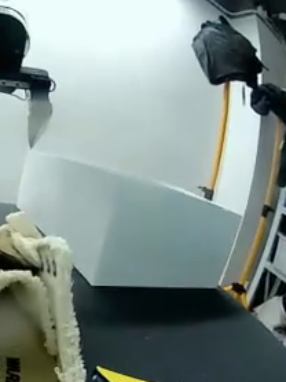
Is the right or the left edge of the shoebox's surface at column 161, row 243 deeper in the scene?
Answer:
Right.
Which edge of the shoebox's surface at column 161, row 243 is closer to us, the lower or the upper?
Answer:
Upper.
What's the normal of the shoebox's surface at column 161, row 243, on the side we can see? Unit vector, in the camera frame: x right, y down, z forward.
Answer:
(0.60, 0.23, -0.77)
